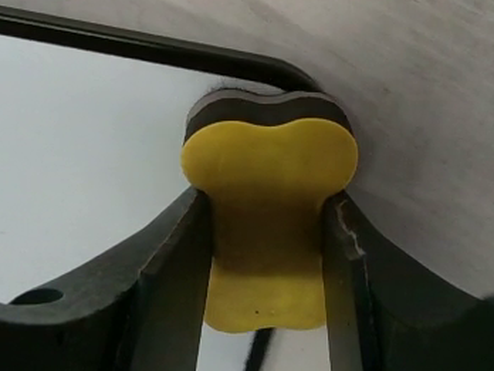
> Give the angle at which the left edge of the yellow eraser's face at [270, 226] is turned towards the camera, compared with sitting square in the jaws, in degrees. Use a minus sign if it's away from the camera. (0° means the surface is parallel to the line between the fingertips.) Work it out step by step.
Normal (right, down, forward): [0.00, 0.62, -0.79]
Line between the fingertips: [1.00, 0.01, -0.08]
Result: 4
